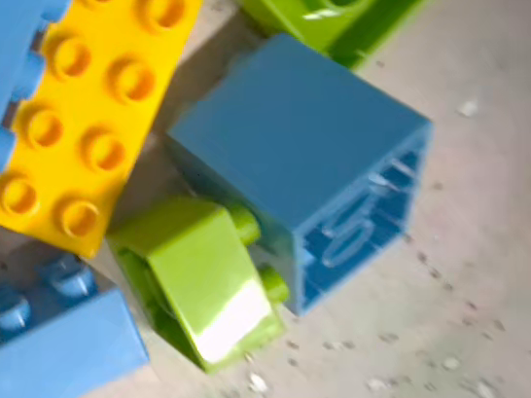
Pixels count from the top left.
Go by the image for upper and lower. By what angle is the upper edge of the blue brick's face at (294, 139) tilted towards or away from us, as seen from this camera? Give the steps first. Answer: Normal (right, down, forward): (-0.09, -0.42, -0.90)
Result: 29° away from us
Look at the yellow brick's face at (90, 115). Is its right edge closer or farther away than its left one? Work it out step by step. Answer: Normal (right, down, forward): (0.48, 0.15, -0.86)
Result: farther away
